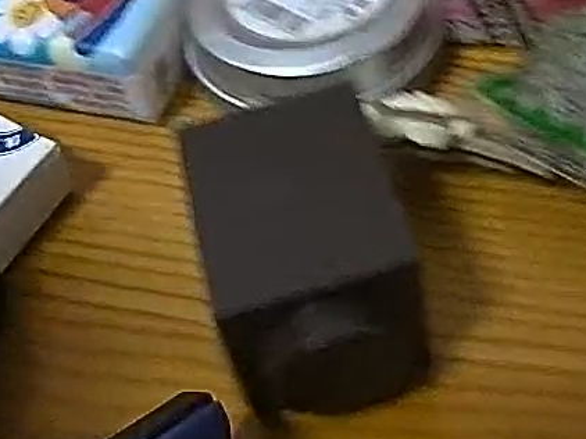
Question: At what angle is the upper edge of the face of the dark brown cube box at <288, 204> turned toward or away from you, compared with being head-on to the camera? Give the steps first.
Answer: Normal (right, down, forward): [-0.17, -0.62, -0.77]
Result: away by 40 degrees

